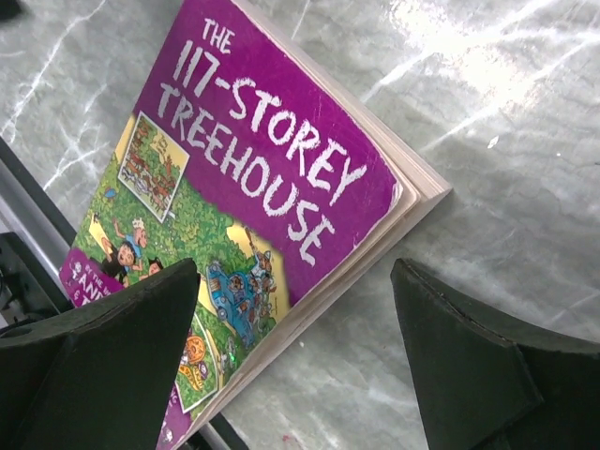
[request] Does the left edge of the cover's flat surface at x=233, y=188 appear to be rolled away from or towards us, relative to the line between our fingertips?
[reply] Away.
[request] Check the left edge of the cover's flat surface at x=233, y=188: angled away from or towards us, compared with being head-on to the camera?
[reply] Away.
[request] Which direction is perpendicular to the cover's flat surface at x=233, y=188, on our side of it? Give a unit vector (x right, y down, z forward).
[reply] (-0.56, 0.12, -0.82)
